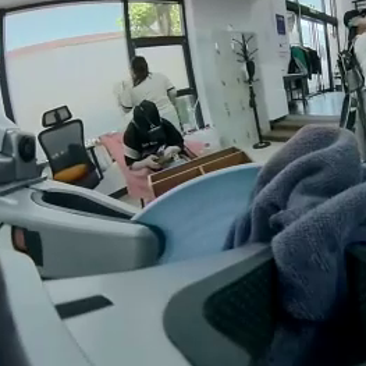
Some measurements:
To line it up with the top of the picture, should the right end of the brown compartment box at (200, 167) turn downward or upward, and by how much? turn it down by 19 degrees
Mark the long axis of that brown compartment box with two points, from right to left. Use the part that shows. (248, 151) and (150, 185)
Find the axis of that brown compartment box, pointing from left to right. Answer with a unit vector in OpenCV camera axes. x=0.94, y=-0.34, z=-0.01
